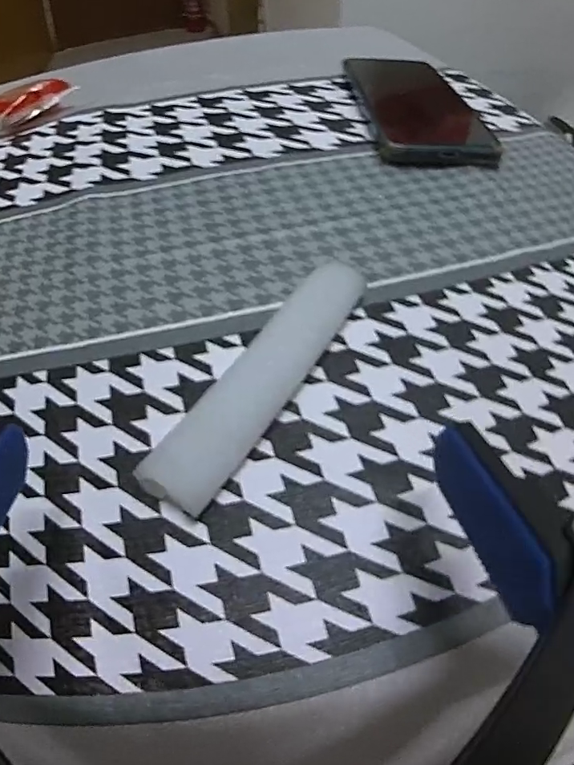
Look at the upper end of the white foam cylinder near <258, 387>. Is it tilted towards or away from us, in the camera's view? away from us
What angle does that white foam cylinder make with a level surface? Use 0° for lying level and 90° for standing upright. 0 degrees
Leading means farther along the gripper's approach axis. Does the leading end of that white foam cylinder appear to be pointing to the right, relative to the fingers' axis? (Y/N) Y
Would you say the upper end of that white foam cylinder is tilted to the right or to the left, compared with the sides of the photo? to the right
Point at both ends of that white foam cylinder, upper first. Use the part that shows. <353, 267> and <159, 502>
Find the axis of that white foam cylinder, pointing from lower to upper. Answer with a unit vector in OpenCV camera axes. (0.53, -0.69, 0.49)
